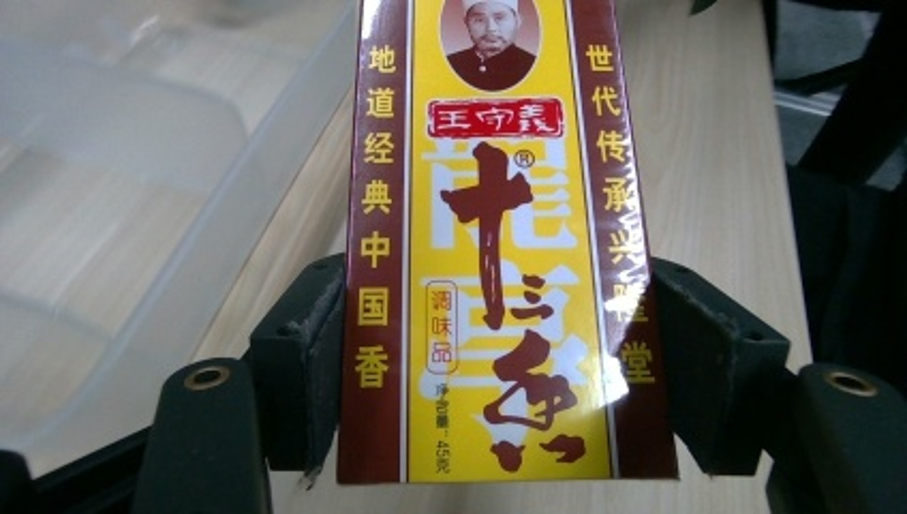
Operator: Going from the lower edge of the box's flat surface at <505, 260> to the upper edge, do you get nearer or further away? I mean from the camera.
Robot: Further away.
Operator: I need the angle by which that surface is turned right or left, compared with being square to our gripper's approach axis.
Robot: Left by 1°.
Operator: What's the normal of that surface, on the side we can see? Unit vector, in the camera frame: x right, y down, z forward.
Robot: (-0.01, -0.27, -0.96)
